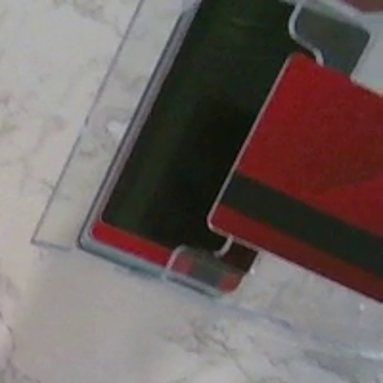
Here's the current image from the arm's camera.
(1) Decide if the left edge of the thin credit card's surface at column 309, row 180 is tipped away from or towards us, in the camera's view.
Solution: towards us
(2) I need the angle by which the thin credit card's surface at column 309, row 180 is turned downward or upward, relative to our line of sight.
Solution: 0°
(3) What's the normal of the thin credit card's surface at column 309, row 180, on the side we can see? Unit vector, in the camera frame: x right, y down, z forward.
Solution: [0.53, -0.01, -0.85]
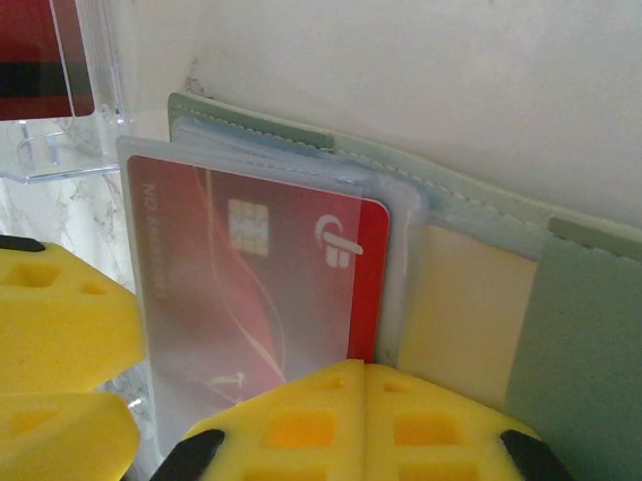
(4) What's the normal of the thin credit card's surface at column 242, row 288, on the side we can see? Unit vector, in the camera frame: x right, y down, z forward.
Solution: [-0.41, 0.39, -0.83]
